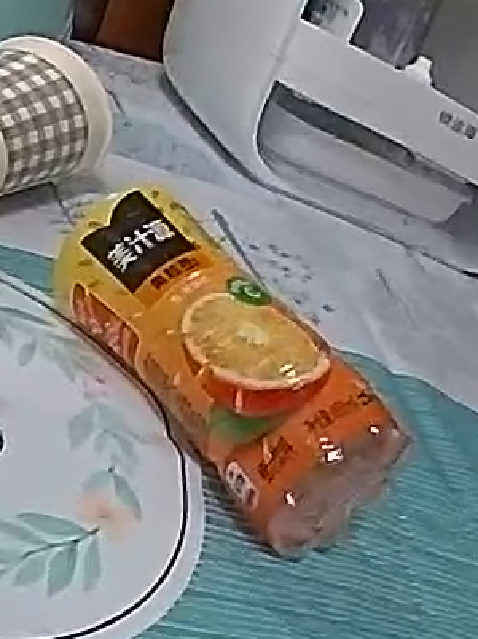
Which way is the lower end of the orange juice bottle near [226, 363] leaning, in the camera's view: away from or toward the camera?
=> toward
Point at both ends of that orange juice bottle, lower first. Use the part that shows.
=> [356, 519] and [82, 220]
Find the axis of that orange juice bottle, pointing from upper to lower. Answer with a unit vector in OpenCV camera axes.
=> (0.61, 0.63, -0.48)
